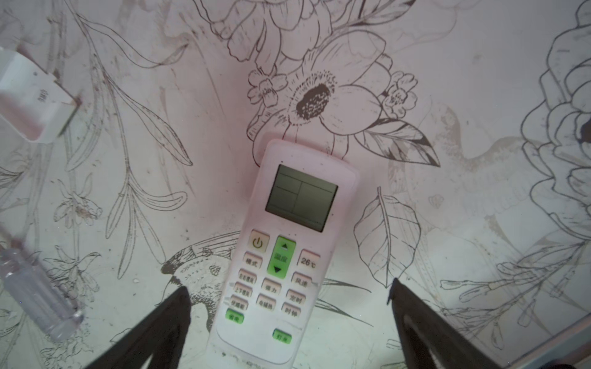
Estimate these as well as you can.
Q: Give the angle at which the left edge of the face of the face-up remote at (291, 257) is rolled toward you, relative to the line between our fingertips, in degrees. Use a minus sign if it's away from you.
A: -7
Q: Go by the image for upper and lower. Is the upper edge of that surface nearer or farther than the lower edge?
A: nearer
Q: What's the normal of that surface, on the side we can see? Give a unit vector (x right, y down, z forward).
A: [-0.08, 0.10, -0.99]
